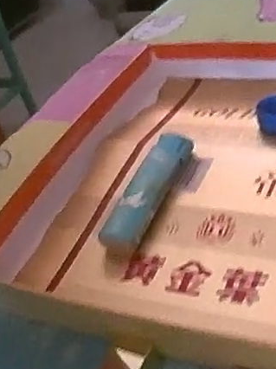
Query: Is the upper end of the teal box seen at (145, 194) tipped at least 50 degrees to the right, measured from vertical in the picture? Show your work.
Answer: Ends: upper (184, 135); lower (107, 255)
Result: no
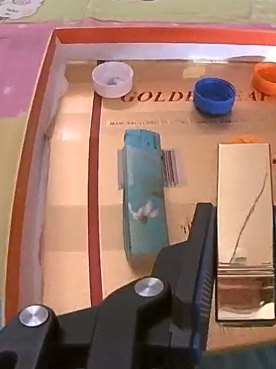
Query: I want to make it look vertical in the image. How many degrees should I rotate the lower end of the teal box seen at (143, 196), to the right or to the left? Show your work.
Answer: Ends: lower (146, 263); upper (142, 129)
Result: turn it left by 2 degrees
